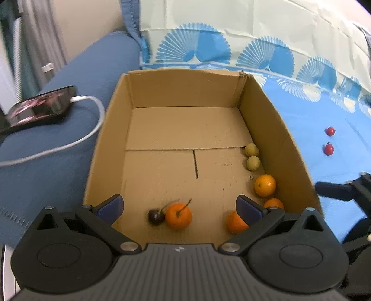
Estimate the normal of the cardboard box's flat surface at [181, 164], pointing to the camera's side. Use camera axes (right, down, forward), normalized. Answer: (0.05, -0.59, -0.81)
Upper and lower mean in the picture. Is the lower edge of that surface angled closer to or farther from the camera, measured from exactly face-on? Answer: Closer
